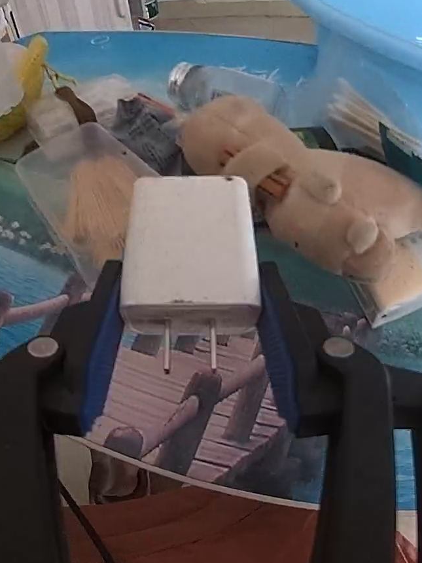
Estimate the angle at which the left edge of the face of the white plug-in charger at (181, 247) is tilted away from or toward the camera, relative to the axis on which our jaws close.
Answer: 3 degrees away from the camera
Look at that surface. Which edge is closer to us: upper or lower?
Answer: the lower edge
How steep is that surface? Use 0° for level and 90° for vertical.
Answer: 8 degrees
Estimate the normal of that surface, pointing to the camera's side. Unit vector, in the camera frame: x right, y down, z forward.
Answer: x=0.00, y=-0.40, z=-0.92
